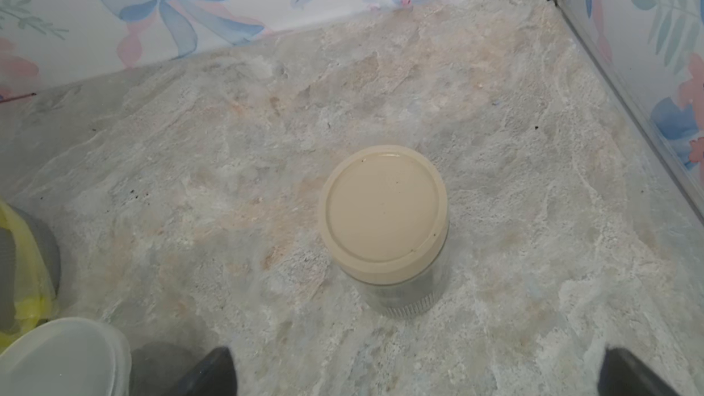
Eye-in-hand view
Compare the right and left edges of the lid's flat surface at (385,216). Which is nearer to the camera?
Right.
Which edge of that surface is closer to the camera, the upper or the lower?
Lower.
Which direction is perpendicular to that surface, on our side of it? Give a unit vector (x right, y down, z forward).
[-0.24, -0.45, -0.86]
